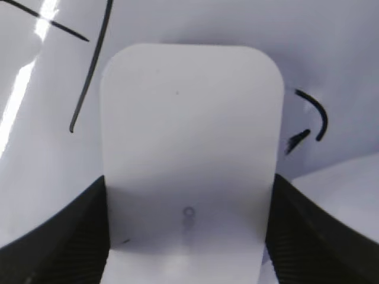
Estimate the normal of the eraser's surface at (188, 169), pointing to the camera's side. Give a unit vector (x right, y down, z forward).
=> x=0.00, y=0.28, z=-0.96
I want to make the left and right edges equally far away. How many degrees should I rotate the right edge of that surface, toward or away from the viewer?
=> 0 degrees
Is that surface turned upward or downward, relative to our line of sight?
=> downward
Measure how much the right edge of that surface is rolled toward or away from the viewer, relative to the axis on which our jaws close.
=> 1 degree toward the viewer
